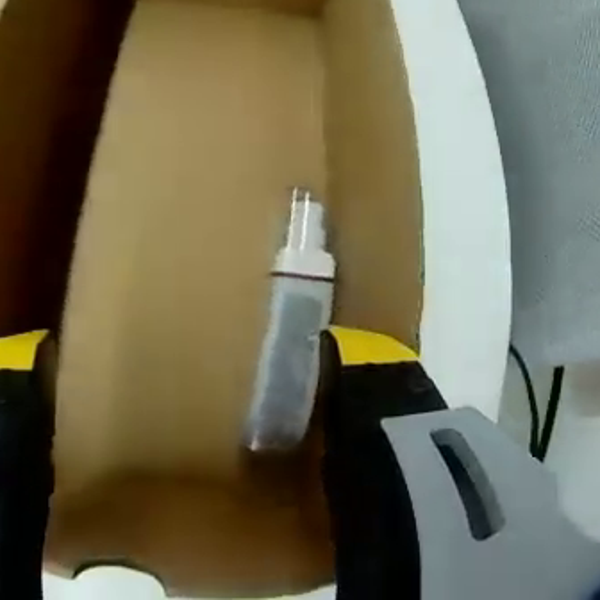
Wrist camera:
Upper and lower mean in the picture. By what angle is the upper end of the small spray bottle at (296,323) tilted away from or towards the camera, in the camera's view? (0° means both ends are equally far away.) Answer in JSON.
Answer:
{"direction": "away", "degrees": 2}
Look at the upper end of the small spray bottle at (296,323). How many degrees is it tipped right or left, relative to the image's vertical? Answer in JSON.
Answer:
{"direction": "right", "degrees": 9}
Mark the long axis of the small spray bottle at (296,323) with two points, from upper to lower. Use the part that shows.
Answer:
(310,190) and (270,453)
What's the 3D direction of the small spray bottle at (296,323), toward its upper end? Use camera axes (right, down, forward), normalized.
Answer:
[0.11, -0.99, 0.09]
